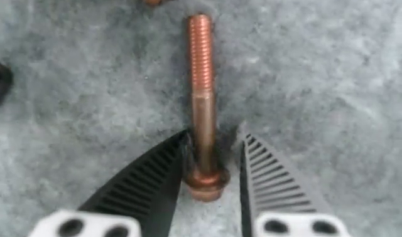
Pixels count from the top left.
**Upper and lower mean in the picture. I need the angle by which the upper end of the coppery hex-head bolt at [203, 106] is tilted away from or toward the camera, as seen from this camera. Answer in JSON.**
{"direction": "toward", "degrees": 18}

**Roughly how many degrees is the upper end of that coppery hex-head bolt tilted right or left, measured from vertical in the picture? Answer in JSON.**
{"direction": "left", "degrees": 3}

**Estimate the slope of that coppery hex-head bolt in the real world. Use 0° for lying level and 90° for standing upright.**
6 deg

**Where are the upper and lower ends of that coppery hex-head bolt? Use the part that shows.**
[199, 14] and [207, 201]

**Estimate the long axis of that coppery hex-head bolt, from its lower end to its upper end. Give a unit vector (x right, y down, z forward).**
[-0.05, -0.95, -0.32]

